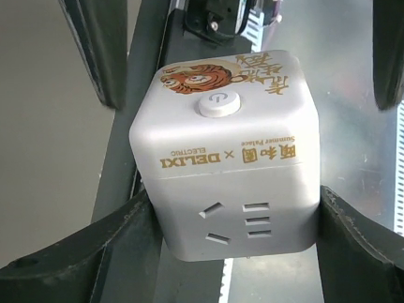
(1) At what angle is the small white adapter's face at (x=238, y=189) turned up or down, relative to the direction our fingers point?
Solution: Up by 14°.
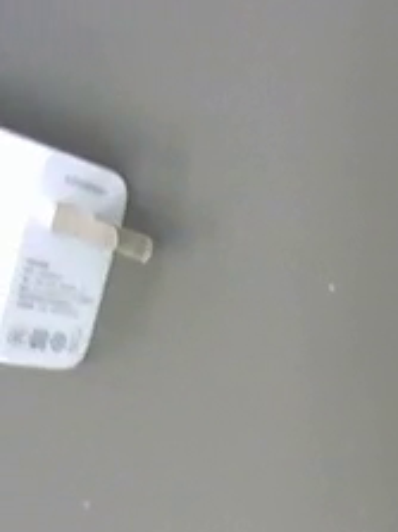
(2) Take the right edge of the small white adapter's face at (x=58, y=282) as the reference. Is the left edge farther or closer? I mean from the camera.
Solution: Closer.
